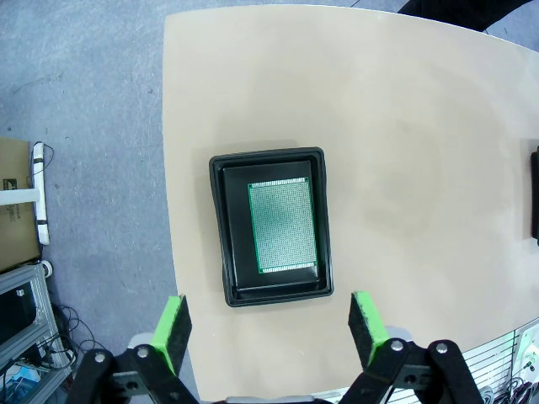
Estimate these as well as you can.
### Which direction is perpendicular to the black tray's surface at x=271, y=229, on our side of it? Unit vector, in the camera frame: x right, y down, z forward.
(0.07, 0.07, -0.99)

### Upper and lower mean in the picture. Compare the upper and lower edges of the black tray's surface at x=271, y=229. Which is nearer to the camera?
upper

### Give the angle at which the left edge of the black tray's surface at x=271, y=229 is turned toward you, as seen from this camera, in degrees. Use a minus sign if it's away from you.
4

